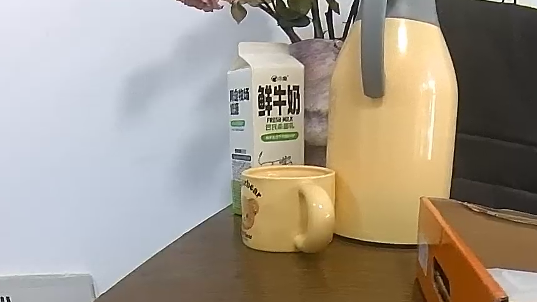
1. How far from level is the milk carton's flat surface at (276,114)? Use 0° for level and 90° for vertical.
88 degrees.
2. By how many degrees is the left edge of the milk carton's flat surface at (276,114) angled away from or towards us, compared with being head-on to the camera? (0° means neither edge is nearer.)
28 degrees towards us.
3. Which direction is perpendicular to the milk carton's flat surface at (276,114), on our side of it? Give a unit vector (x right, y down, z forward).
[0.46, 0.05, -0.89]
